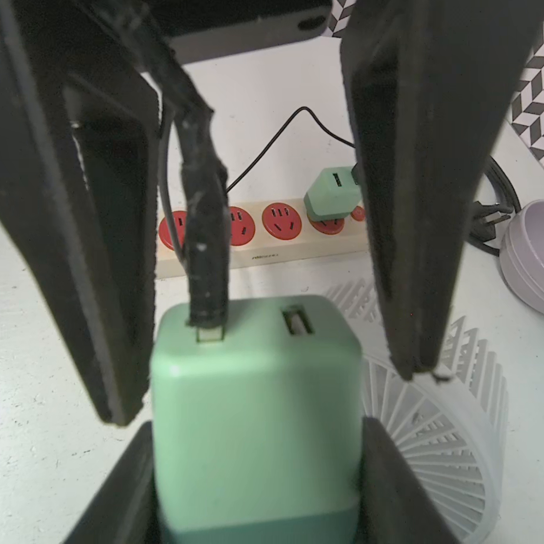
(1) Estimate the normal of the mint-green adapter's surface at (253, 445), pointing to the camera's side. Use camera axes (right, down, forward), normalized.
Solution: x=0.18, y=0.23, z=-0.96
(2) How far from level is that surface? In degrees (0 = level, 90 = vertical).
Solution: 41 degrees.
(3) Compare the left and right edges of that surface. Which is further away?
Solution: Right.
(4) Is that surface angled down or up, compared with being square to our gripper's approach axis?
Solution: Up.
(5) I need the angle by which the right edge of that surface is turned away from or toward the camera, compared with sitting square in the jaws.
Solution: Away by 5 degrees.
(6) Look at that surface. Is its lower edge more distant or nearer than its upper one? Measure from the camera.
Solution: More distant.
